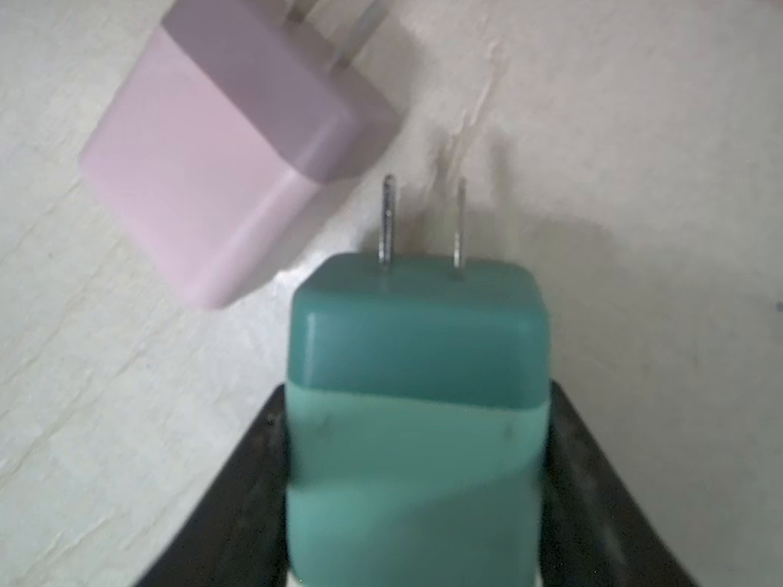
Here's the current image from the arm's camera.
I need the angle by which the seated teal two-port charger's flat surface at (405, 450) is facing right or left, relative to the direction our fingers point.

7° left.

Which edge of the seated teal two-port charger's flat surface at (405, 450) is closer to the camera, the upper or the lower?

The upper edge.

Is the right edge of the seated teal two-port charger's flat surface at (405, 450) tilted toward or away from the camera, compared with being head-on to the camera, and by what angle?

7° toward the camera.

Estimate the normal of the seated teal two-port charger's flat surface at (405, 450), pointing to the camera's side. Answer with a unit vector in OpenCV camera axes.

[-0.14, 0.28, -0.95]

